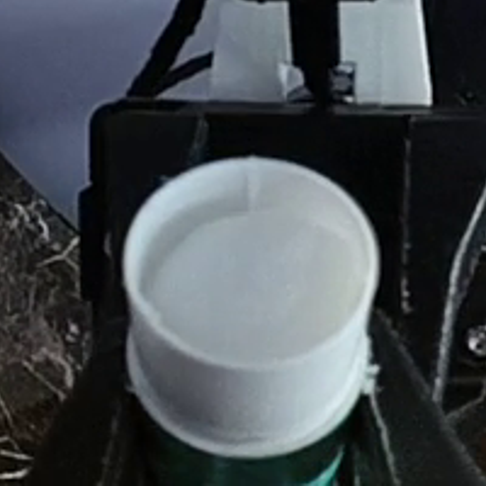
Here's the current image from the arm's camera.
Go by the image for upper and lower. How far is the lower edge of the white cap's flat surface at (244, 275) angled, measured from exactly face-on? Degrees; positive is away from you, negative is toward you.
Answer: -17
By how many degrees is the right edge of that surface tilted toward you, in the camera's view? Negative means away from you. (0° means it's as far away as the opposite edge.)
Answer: -1
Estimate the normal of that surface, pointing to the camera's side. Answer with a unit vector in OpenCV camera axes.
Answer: x=0.02, y=-0.33, z=-0.94
